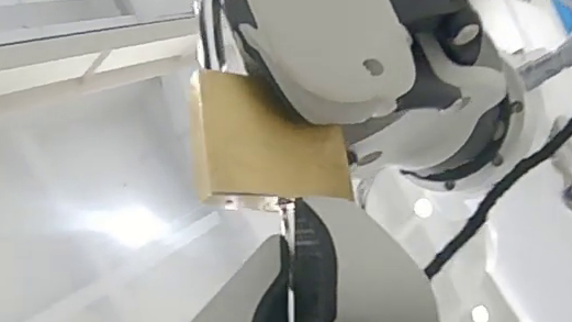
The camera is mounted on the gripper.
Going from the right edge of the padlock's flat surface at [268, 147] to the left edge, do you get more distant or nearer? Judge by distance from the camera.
nearer

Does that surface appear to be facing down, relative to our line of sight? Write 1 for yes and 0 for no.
0

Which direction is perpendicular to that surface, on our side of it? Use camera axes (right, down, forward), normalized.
(0.35, -0.39, -0.85)

